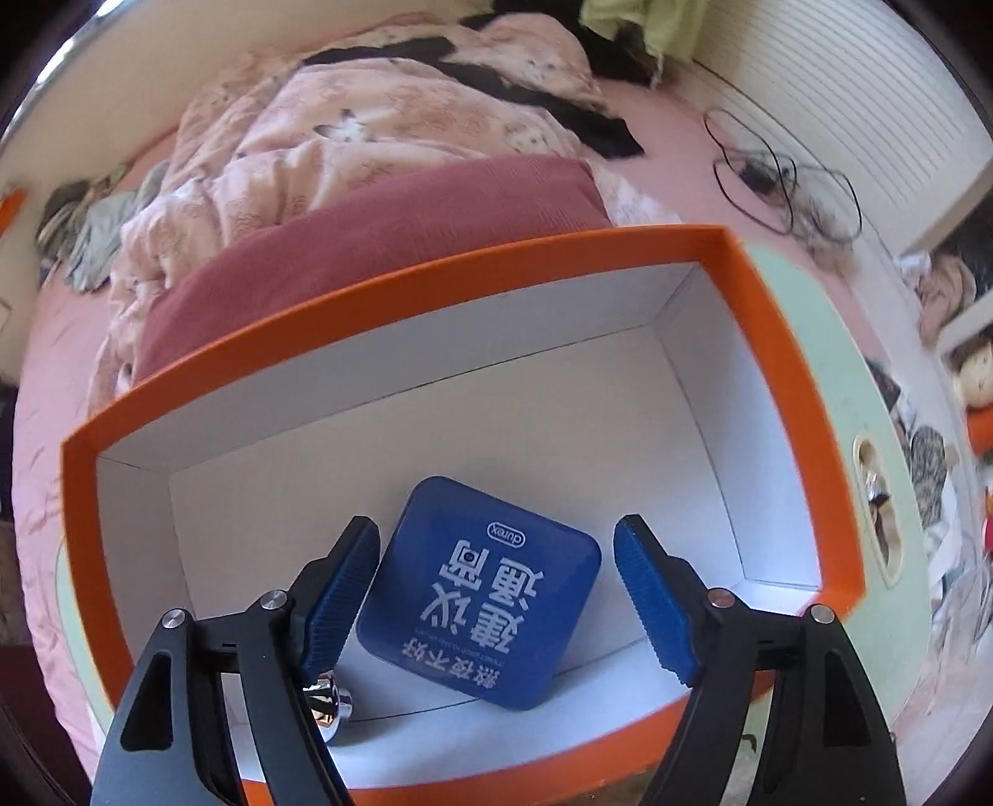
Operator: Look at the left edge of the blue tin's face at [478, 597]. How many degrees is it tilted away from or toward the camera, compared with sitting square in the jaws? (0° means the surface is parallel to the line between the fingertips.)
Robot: 1° toward the camera.
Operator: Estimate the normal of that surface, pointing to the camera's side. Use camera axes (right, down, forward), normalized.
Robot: (0.03, -0.33, -0.94)
